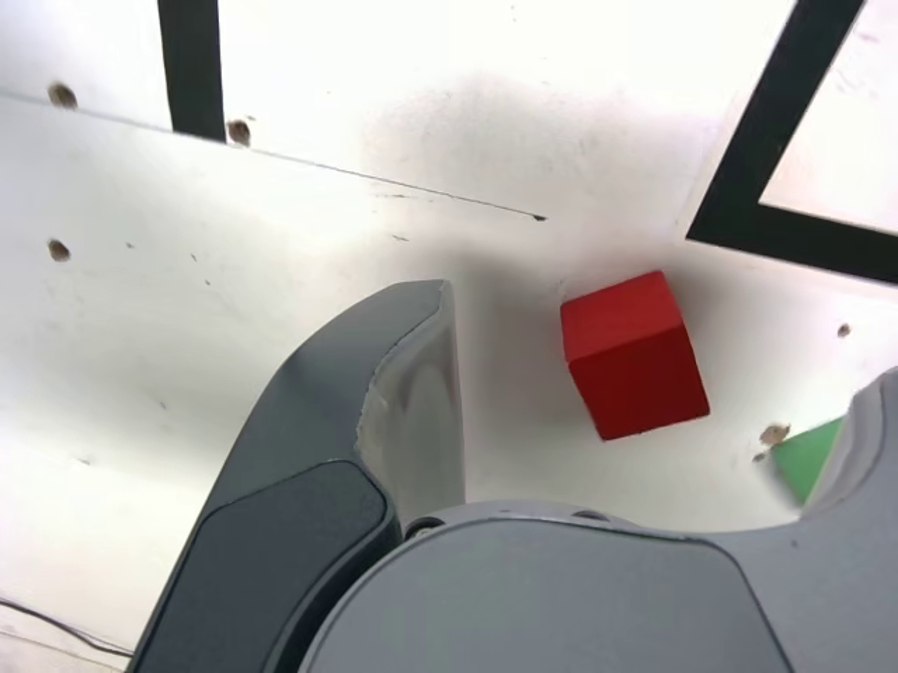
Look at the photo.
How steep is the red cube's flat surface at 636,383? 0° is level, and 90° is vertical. 2°
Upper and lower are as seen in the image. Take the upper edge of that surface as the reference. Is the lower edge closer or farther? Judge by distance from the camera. Farther
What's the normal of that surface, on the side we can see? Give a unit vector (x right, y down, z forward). x=-0.11, y=0.52, z=-0.85
